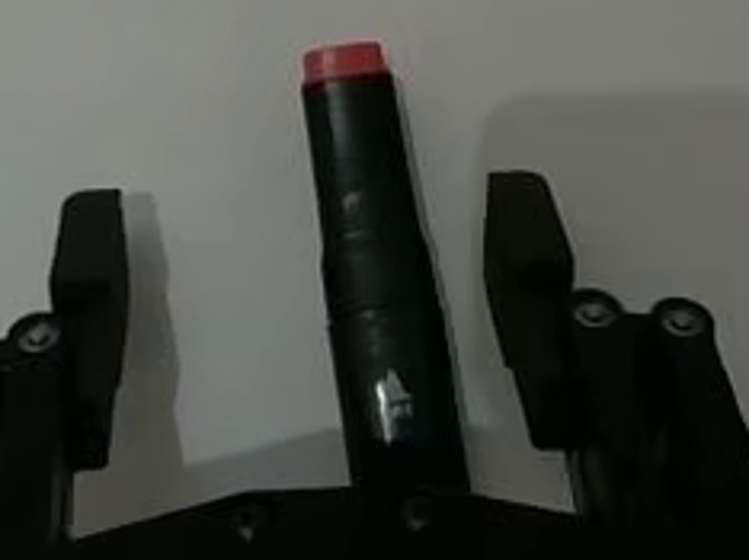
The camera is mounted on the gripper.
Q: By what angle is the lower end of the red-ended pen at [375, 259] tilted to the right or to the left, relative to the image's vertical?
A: right by 10°
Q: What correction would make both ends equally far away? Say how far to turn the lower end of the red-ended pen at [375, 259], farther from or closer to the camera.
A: turn it farther from the camera by 6°
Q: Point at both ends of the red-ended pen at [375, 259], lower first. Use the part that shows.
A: [415, 495] and [338, 44]
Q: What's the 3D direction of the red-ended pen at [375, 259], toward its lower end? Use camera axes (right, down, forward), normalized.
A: [0.16, 0.98, -0.08]
